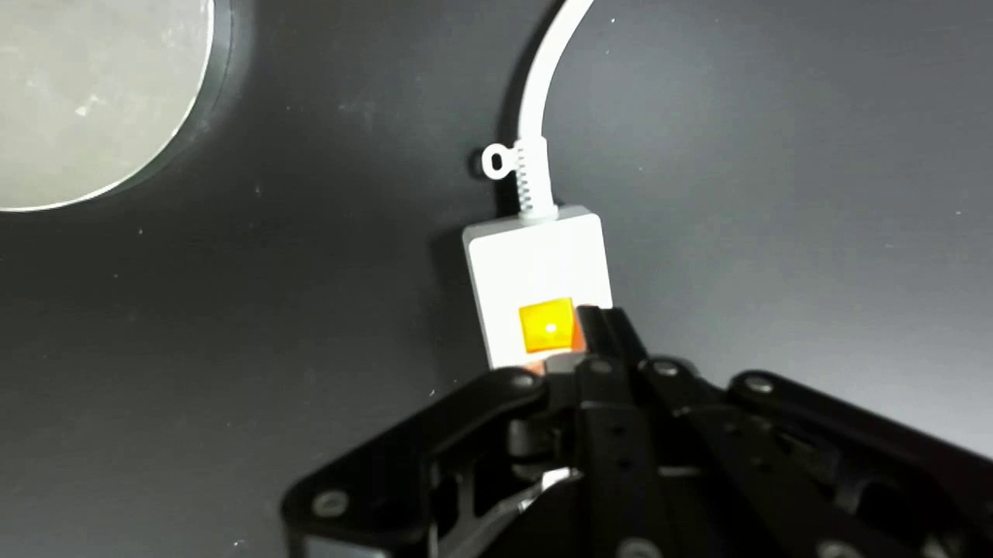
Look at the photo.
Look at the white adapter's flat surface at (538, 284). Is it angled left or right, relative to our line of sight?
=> right
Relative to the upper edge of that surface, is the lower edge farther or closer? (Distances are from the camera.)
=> farther
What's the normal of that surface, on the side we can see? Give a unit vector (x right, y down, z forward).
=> x=0.15, y=0.22, z=-0.96
